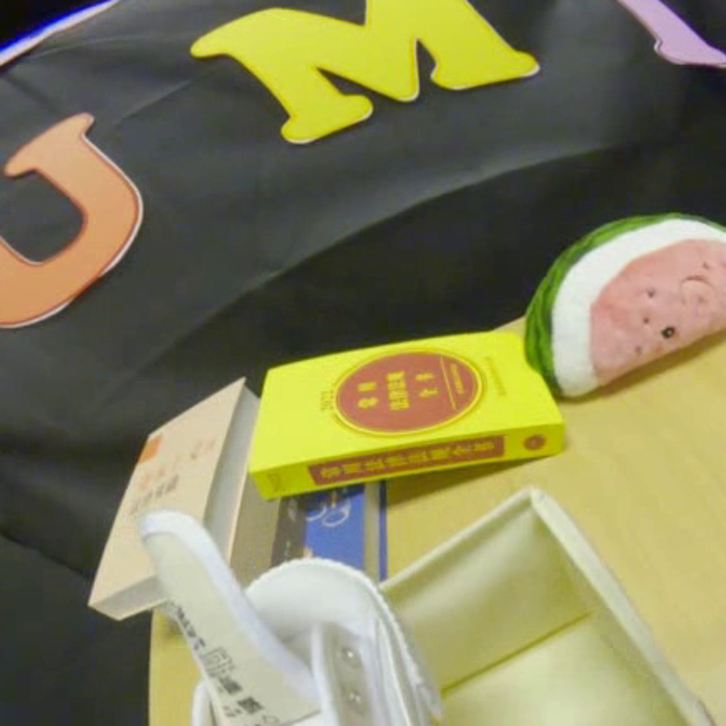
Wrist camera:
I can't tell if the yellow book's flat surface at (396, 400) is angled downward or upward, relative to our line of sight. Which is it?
Up.

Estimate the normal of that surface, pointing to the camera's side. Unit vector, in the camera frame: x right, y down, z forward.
[-0.19, -0.80, -0.56]

